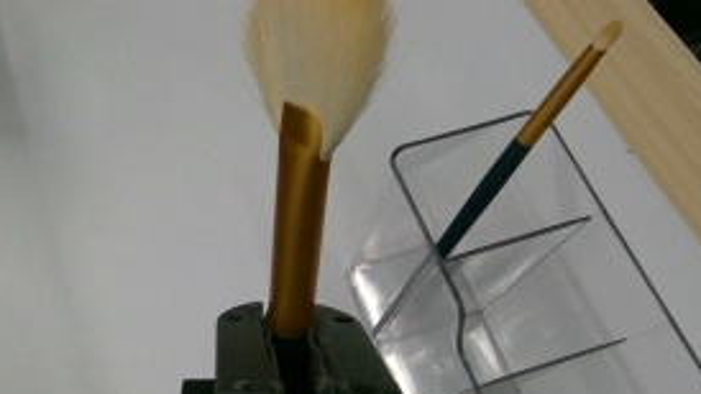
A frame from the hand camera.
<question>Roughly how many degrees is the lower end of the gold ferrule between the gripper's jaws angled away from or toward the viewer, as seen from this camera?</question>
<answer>21° away</answer>
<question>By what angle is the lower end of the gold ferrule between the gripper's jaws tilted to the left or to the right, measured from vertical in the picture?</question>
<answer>3° left</answer>
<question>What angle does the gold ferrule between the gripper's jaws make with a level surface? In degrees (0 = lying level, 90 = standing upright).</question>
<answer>48°</answer>
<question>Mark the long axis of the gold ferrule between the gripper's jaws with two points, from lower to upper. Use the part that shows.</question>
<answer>(293, 337) and (306, 103)</answer>
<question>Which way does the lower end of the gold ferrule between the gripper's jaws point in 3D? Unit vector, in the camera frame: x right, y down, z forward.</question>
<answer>x=-0.08, y=0.95, z=0.29</answer>
